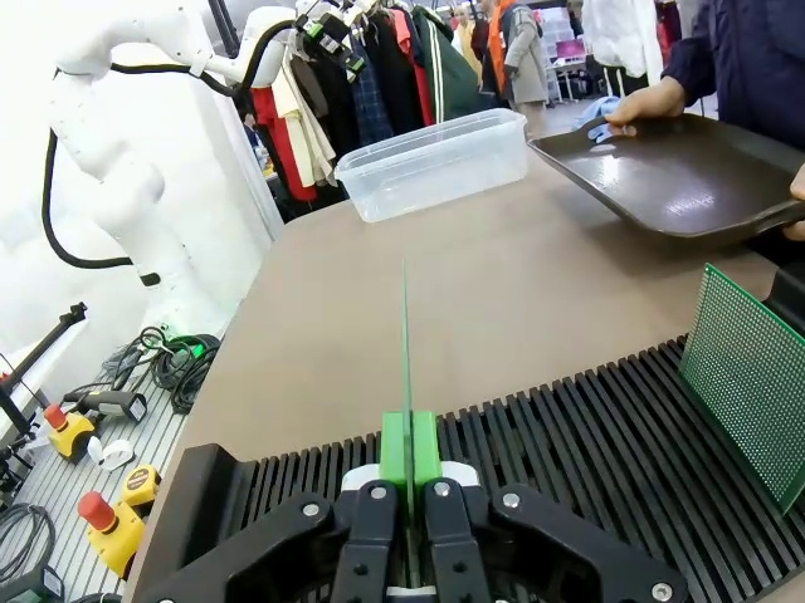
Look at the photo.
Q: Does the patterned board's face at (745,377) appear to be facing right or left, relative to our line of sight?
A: left
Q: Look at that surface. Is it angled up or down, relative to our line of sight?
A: down
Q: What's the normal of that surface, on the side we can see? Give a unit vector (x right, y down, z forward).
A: (-1.00, 0.09, -0.03)
